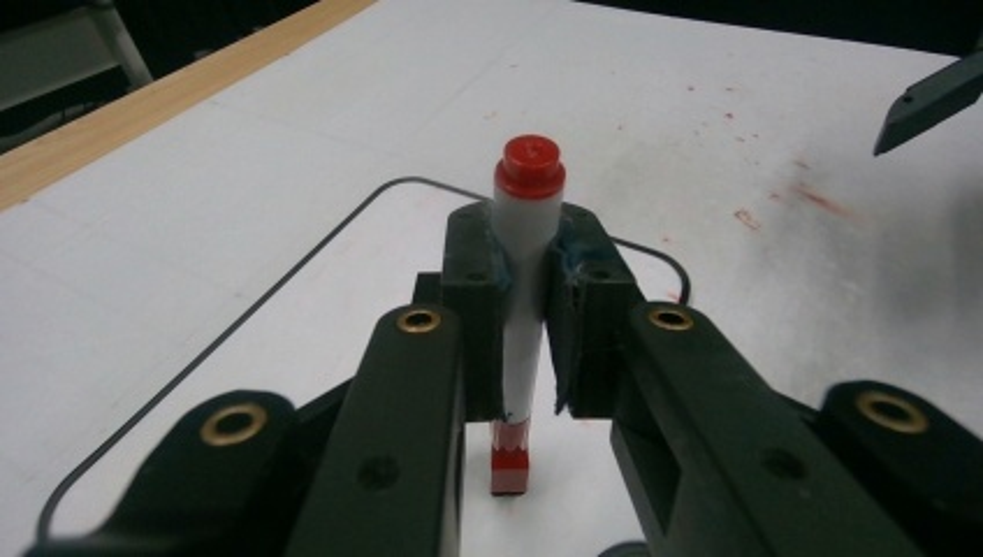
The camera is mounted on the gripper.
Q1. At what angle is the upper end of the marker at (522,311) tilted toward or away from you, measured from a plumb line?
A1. Away by 17 degrees

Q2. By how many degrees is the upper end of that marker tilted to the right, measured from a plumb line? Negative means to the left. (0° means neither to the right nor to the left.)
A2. 0

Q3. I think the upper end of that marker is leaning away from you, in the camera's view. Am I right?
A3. No

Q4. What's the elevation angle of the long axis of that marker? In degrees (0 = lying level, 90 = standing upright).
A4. 73 degrees

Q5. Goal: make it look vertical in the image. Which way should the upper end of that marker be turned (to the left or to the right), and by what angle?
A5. Turn it left by 3 degrees

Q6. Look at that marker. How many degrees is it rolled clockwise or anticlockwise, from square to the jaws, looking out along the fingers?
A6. Clockwise by 1 degree

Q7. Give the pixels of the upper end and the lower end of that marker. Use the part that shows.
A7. (532,135) and (511,494)

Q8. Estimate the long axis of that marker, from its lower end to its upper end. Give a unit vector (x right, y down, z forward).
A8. [0.02, -0.87, -0.50]

